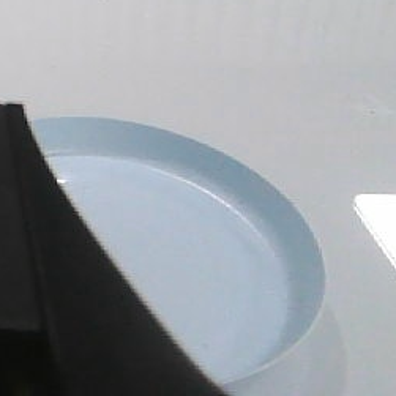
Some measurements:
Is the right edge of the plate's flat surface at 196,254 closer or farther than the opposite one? farther
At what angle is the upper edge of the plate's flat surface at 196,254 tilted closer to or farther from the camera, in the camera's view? 52 degrees farther
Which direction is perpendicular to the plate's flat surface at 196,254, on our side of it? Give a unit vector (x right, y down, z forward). x=0.13, y=-0.81, z=-0.57
